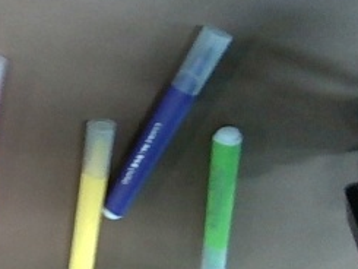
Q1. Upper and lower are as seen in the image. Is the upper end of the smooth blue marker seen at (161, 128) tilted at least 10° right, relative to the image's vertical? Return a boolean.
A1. True

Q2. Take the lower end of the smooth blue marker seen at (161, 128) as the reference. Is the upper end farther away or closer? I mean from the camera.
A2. Closer

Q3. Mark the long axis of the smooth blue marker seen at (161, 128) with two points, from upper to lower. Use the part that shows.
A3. (220, 30) and (107, 217)

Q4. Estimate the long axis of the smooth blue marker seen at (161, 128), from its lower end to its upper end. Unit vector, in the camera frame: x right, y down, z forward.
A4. [0.47, -0.82, -0.33]

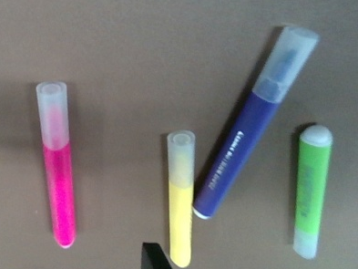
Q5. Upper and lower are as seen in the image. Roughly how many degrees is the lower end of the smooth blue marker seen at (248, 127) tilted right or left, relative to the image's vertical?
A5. Left by 29°

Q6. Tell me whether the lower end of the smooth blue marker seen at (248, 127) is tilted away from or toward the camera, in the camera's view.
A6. Away from the camera

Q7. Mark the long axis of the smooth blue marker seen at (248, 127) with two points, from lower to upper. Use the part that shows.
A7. (198, 216) and (304, 28)

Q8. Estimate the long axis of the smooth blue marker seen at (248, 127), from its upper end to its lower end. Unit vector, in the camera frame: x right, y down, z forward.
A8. [-0.33, 0.80, 0.51]

